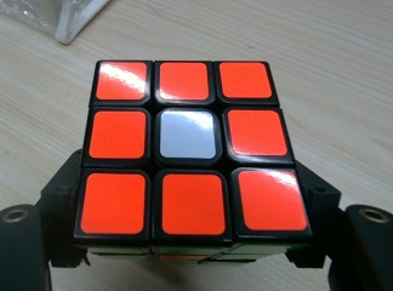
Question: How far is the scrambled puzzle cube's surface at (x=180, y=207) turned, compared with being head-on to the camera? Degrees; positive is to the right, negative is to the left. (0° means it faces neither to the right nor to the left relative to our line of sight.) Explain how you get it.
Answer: Normal (right, down, forward): x=0.13, y=-0.50, z=-0.85
Result: 5

